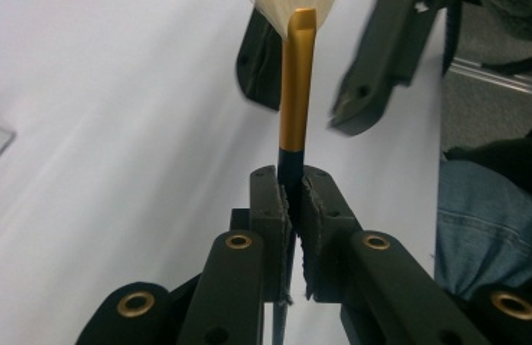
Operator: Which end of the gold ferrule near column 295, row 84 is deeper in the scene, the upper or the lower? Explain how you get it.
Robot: Ends: lower column 292, row 151; upper column 299, row 8
Axis, upper to lower (right, down, forward): (0.01, 0.83, 0.55)
Result: lower
